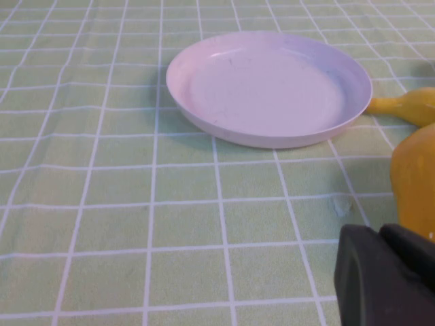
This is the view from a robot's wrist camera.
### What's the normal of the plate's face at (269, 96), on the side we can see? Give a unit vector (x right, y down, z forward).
[0.01, -0.73, -0.68]

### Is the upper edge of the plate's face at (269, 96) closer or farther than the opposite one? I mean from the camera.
farther

